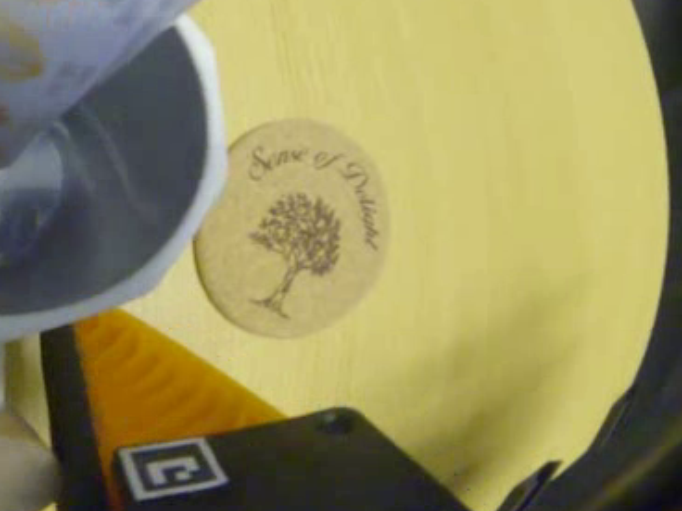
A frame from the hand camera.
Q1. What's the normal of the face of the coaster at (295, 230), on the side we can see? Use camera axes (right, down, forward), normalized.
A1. (0.64, 0.05, -0.77)

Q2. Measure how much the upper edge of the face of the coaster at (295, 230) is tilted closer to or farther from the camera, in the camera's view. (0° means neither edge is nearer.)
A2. 1° closer to the camera

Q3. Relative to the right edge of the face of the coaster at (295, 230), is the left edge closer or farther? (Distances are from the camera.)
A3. Closer

